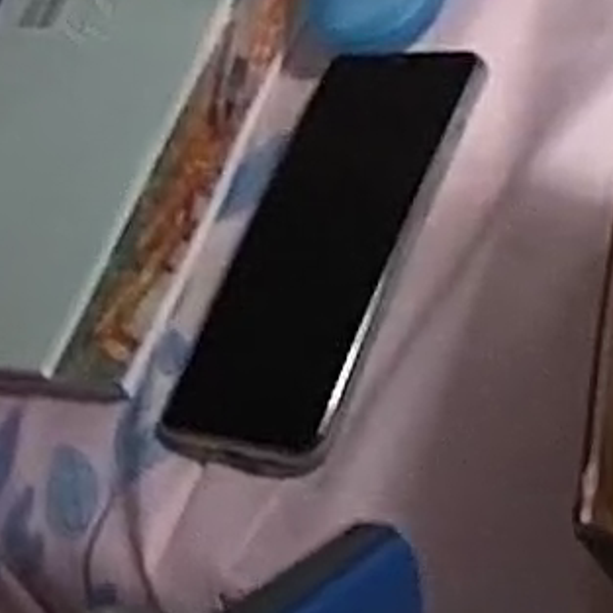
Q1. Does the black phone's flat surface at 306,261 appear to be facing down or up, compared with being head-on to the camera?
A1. up

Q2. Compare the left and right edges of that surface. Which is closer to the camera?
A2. the right edge

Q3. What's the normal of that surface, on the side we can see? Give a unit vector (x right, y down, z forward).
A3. x=-0.54, y=-0.52, z=-0.66

